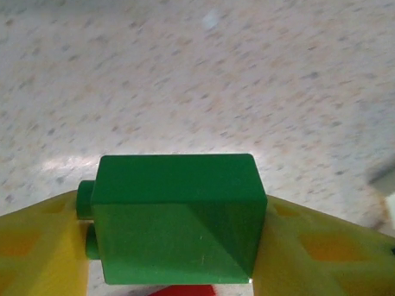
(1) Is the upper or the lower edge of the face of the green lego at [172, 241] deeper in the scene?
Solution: The lower edge.
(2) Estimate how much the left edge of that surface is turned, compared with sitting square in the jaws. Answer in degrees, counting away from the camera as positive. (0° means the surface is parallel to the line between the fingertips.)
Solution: -1
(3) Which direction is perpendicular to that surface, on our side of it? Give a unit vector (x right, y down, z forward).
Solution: [0.09, 0.59, -0.81]
